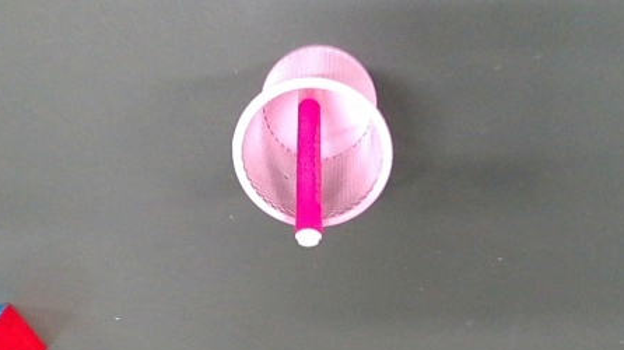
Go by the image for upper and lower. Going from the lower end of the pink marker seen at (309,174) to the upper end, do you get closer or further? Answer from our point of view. further
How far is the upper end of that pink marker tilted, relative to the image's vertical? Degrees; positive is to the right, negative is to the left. -1
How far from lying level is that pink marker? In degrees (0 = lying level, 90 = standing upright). 59°
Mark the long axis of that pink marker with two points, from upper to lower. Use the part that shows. (308,98) and (309,247)
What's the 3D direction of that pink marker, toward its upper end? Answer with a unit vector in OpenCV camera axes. x=-0.01, y=-0.82, z=0.58
